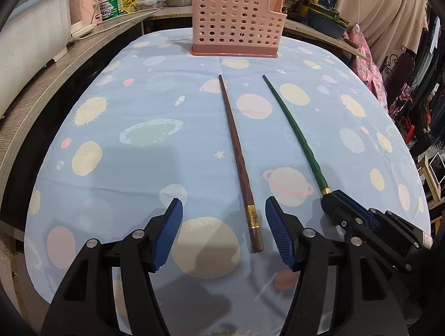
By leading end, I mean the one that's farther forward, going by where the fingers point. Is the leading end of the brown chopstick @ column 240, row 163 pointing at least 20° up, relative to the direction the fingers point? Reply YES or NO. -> YES
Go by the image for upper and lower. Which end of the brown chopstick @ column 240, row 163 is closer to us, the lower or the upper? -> lower
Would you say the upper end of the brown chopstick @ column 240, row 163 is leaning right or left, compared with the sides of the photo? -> left
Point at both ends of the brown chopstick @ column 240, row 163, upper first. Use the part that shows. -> column 219, row 74 and column 258, row 252
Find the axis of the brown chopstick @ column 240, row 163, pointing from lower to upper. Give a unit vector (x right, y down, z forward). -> x=-0.13, y=-0.87, z=0.48
